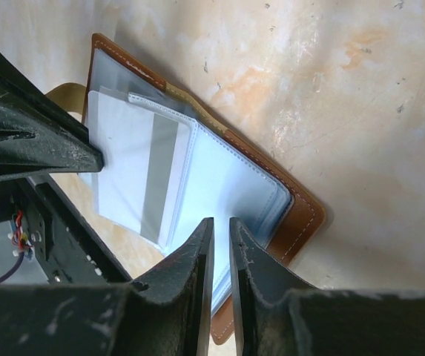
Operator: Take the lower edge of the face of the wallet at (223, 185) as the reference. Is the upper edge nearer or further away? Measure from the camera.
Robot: nearer
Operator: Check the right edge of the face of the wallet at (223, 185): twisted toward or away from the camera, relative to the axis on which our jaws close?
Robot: toward
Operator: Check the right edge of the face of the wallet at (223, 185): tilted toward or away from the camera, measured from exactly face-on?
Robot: toward
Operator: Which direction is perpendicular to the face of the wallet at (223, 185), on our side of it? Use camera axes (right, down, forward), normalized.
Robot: (-0.63, 0.21, -0.75)
